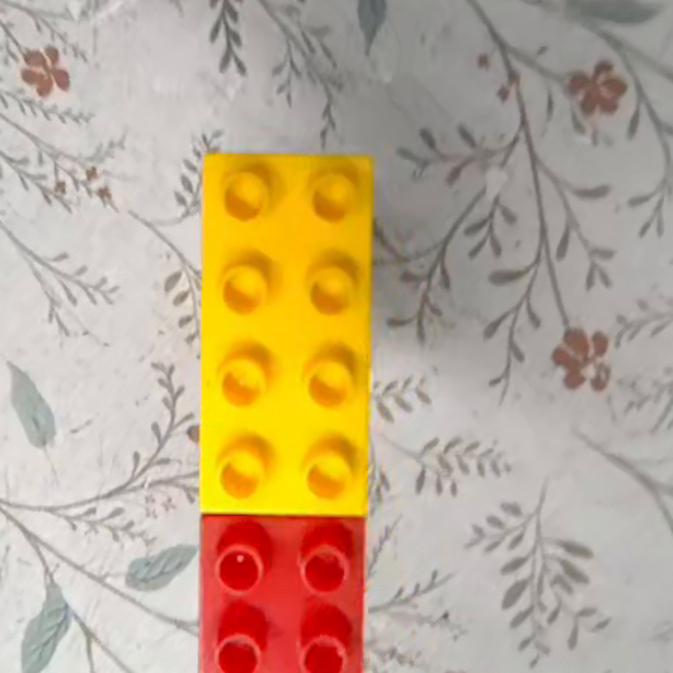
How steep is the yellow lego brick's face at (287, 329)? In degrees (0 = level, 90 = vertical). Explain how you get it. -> Normal (right, down, forward): [0.11, 0.17, -0.98]
Up: [0.08, 0.18, -0.98]
Result: 2 deg
